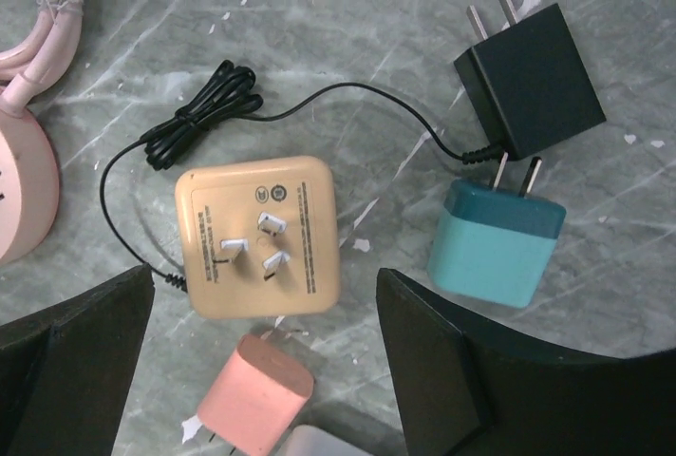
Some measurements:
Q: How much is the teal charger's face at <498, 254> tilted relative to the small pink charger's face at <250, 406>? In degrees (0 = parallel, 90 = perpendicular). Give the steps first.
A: Normal (right, down, forward): (-0.06, 0.30, -0.95)
Other normal: (-0.04, 0.15, -0.99)
Result: 9 degrees
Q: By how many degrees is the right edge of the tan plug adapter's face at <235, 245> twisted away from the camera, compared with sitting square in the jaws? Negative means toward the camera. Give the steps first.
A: Normal (right, down, forward): (0.06, 0.16, -0.99)
Line between the fingertips: (0.99, 0.00, 0.13)
Result: -4
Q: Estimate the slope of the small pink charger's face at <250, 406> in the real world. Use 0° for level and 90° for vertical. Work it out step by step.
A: Normal (right, down, forward): (-0.04, 0.15, -0.99)
Up: (-0.02, 0.16, -0.99)
Result: 1 degree
